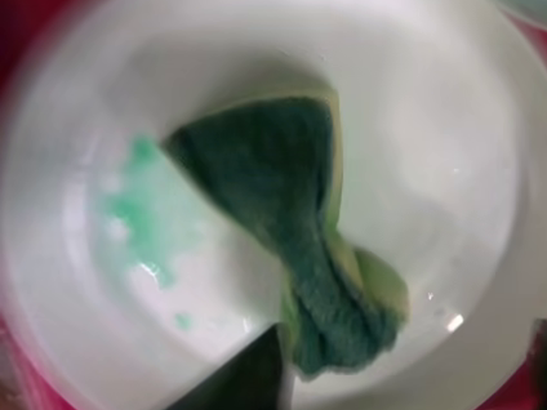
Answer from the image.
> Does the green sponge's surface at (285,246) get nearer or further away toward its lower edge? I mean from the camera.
Further away
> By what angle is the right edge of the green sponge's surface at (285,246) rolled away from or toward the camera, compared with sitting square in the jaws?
Away by 15 deg
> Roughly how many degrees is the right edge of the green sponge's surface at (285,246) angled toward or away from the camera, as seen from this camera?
Toward by 2 deg
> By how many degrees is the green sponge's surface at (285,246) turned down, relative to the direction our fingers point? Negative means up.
-11
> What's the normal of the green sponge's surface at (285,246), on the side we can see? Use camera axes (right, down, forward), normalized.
(-0.06, 0.28, -0.96)
